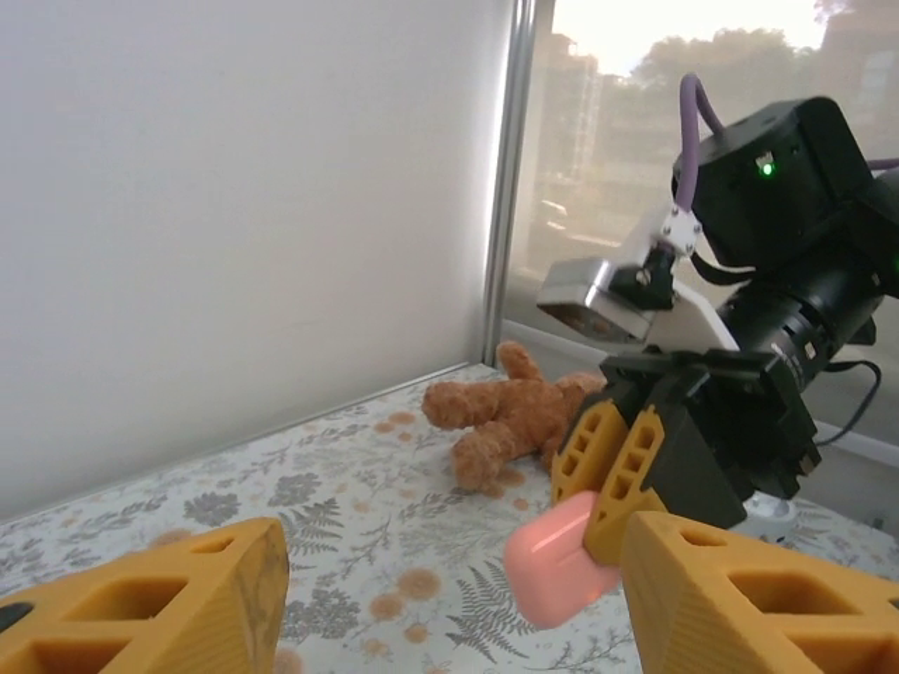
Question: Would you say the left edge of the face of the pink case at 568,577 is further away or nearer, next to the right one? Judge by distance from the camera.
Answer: Nearer

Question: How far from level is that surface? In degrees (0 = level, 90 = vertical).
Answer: 66 degrees

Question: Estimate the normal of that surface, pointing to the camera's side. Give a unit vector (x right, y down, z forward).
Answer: x=0.42, y=-0.07, z=-0.90

